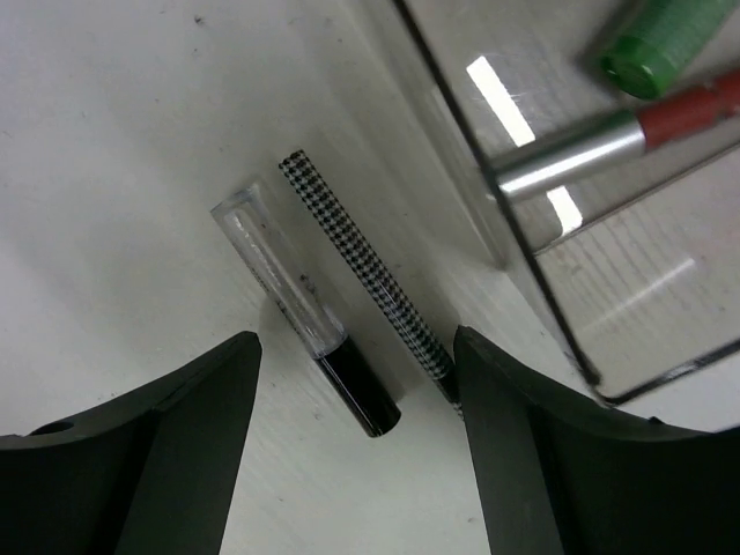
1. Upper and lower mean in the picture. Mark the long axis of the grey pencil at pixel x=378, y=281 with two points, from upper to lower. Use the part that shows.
x=287, y=156 and x=469, y=406
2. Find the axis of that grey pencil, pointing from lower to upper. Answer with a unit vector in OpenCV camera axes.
x=-0.58, y=-0.79, z=-0.20
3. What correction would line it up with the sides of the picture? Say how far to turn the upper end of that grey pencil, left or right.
turn it right by 36 degrees
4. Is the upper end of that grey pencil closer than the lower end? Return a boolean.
true
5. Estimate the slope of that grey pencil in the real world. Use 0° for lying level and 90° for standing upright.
1 degree
